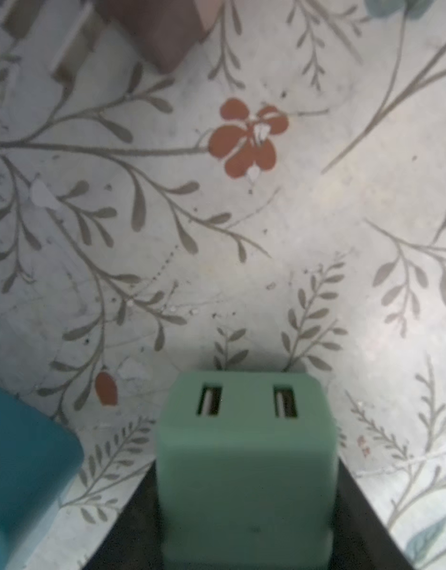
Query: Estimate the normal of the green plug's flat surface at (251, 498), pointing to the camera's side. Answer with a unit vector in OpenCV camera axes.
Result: [-0.09, 0.21, -0.97]
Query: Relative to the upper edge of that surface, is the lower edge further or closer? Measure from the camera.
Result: Further.
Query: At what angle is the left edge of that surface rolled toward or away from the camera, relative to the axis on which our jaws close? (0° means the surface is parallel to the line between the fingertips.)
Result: 2 degrees away.
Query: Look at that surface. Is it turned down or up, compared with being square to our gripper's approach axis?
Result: Up.
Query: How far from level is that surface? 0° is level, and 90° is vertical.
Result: 4 degrees.
